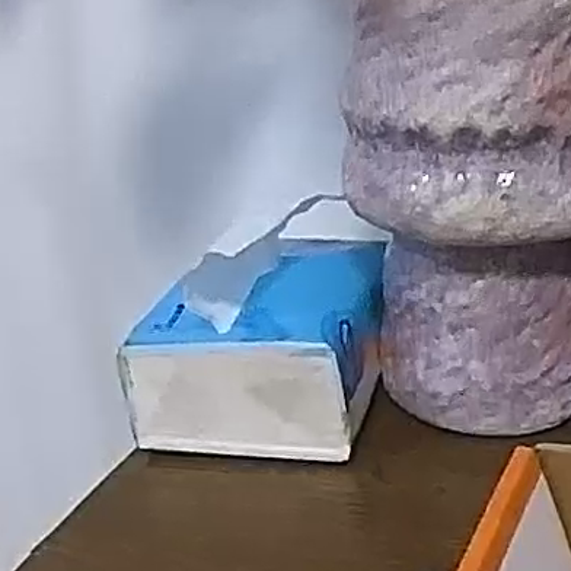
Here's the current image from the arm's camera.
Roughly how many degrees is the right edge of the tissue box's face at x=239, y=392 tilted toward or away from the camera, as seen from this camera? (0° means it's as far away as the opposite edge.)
20 deg toward.

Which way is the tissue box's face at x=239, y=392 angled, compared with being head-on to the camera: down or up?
Down.

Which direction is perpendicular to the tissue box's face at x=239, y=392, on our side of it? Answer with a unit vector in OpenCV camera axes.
(-0.28, 0.34, -0.90)

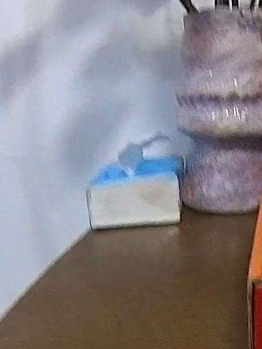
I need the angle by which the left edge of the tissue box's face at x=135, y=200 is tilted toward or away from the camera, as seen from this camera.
8 deg away.

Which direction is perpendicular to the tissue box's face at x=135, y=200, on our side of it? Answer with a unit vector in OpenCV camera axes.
(-0.14, 0.18, -0.97)

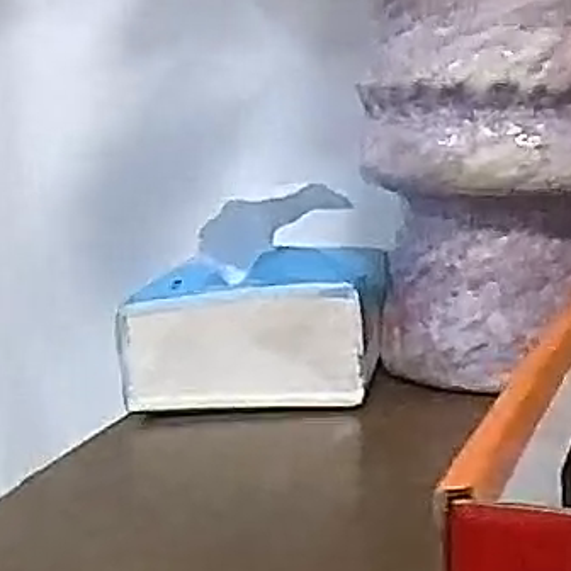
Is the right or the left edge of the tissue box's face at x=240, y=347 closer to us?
Right.

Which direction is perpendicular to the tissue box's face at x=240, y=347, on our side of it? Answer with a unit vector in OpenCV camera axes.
(-0.16, 0.14, -0.98)

